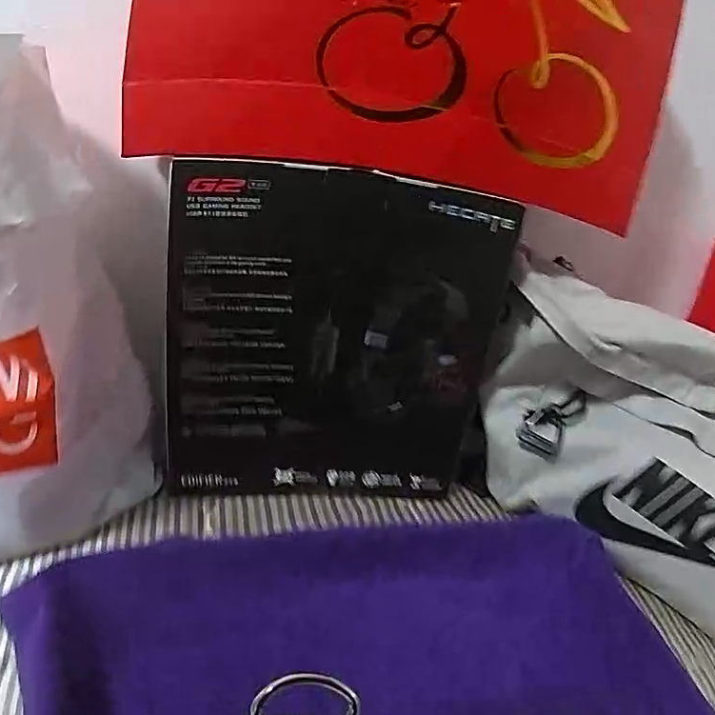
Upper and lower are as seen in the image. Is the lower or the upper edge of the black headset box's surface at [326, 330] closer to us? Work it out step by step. Normal (right, down, forward): [0.21, 0.36, -0.91]
Result: Upper.
